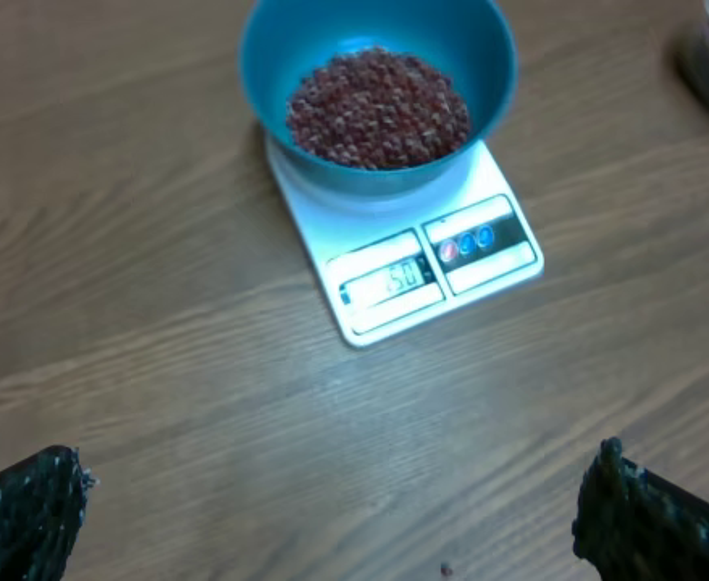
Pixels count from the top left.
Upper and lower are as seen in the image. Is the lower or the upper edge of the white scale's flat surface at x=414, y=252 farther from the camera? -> upper
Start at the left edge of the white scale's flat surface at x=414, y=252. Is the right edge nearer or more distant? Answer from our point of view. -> more distant
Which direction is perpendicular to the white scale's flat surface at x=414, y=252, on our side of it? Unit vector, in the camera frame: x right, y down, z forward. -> [0.08, -0.21, -0.97]
